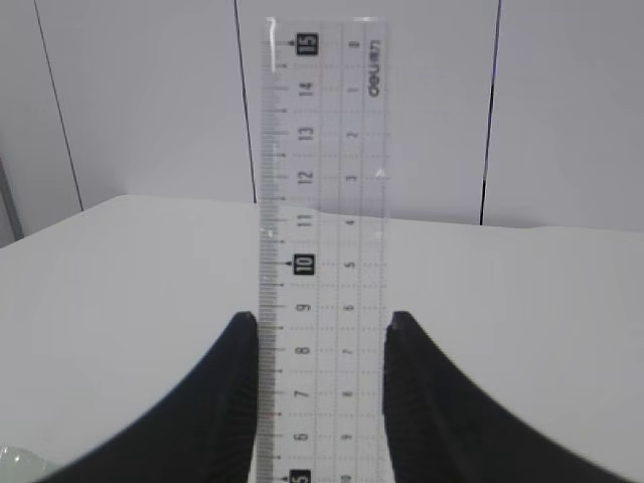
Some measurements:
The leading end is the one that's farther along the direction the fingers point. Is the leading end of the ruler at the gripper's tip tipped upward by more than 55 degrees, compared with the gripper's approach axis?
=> yes
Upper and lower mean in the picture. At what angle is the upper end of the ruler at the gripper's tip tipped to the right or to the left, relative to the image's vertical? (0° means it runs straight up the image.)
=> left by 2 degrees
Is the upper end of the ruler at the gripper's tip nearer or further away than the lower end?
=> nearer
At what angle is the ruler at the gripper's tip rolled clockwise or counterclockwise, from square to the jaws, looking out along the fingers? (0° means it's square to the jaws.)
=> CCW by 2 degrees
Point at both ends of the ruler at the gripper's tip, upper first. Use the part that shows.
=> (314, 19) and (329, 482)
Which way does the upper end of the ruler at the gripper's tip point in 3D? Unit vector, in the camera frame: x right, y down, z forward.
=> x=-0.03, y=-0.99, z=-0.12
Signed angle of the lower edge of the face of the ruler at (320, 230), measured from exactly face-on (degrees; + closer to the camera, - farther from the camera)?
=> -6
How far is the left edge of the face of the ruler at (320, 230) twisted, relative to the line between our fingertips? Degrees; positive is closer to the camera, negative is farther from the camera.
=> 0
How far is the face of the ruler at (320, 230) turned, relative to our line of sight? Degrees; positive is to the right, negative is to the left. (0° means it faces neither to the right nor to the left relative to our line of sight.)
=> 1
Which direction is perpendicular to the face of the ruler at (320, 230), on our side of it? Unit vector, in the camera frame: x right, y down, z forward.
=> x=0.03, y=0.12, z=-0.99
